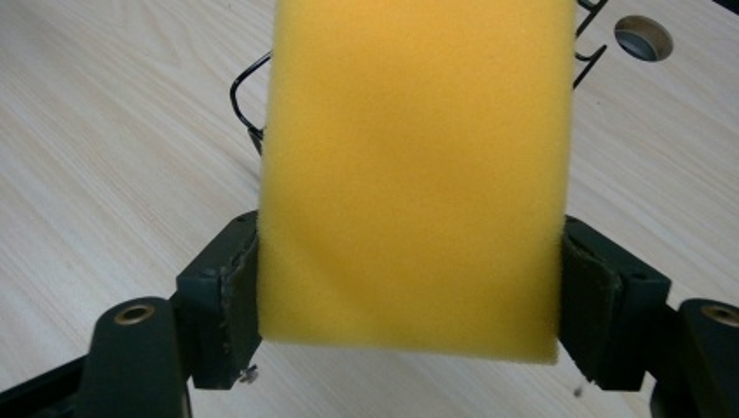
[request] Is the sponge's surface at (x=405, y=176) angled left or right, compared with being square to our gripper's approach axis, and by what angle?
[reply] 3 degrees left
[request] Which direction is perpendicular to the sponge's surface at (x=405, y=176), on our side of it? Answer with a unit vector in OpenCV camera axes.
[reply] (-0.05, 0.01, -1.00)
